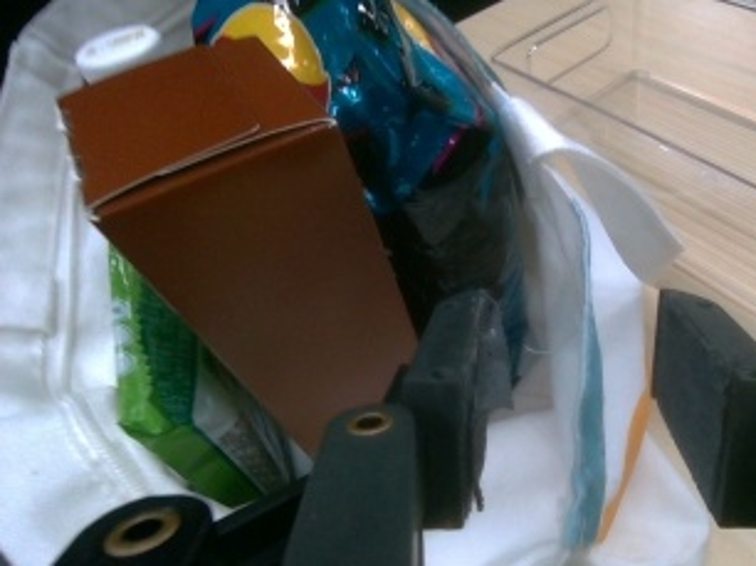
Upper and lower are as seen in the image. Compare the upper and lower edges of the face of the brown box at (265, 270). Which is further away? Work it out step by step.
Normal (right, down, forward): [0.40, 0.57, -0.72]
Result: the lower edge

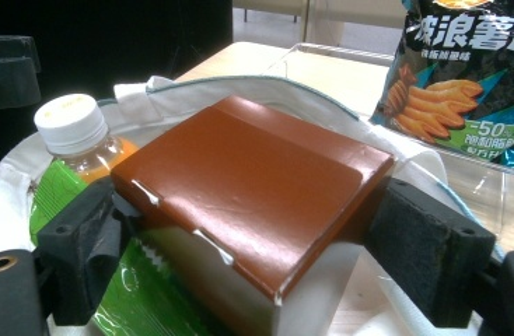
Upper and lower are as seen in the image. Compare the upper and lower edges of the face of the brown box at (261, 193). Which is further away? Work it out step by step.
Normal (right, down, forward): [0.03, -0.72, -0.69]
Result: the upper edge

